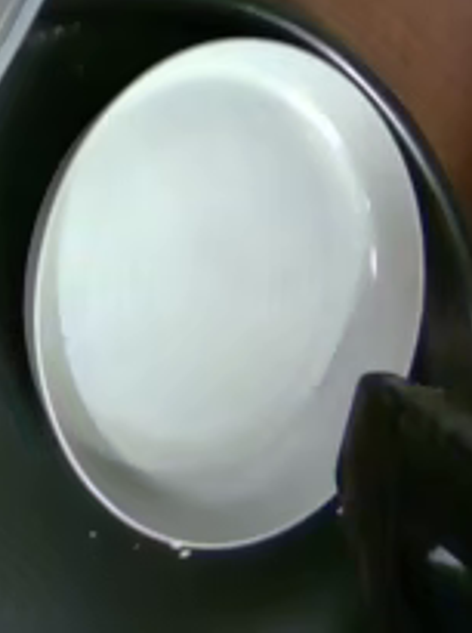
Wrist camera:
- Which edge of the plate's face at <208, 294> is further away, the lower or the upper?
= Lower
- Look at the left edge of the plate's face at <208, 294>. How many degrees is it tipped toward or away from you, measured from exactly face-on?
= Toward by 43°
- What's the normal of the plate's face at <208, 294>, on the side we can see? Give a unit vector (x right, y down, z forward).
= x=0.69, y=0.17, z=-0.70
